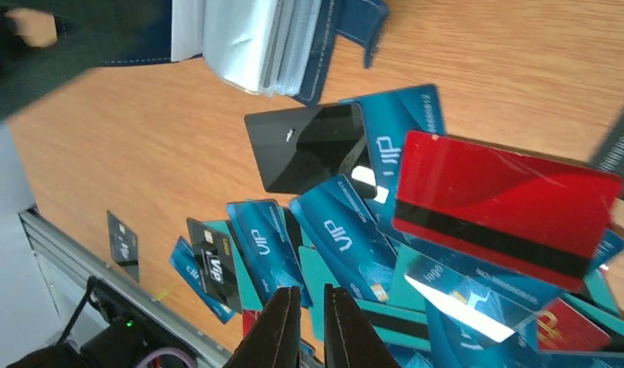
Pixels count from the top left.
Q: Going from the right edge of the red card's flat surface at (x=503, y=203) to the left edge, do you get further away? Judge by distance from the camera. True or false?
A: true
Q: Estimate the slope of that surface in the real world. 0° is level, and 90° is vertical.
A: 5 deg
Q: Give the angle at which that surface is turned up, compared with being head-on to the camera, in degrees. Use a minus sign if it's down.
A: -20
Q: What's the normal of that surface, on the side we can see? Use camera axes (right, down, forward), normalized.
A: x=-0.57, y=0.30, z=-0.76
